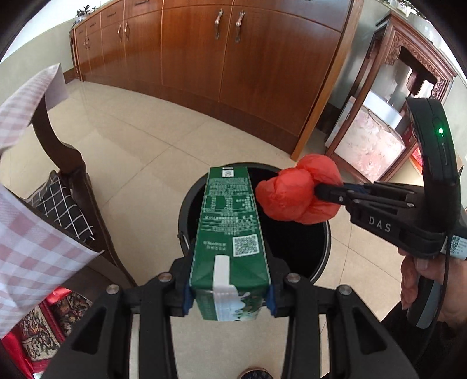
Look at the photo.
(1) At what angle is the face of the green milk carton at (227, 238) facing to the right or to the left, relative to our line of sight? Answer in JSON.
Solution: {"direction": "left", "degrees": 1}
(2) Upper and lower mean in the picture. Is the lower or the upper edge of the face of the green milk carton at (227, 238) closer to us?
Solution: lower
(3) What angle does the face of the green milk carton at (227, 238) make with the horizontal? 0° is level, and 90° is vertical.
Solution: 23°
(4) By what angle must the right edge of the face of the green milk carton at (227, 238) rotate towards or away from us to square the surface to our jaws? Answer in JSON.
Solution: {"turn": "away", "degrees": 1}
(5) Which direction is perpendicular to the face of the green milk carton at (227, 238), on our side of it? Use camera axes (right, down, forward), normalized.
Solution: (0.00, -0.84, -0.54)
